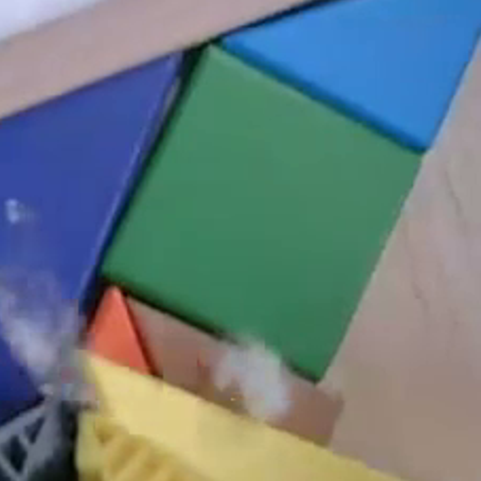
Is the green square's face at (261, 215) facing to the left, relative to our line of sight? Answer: No
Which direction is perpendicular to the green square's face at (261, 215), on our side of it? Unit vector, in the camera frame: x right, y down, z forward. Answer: [0.23, -0.06, -0.97]
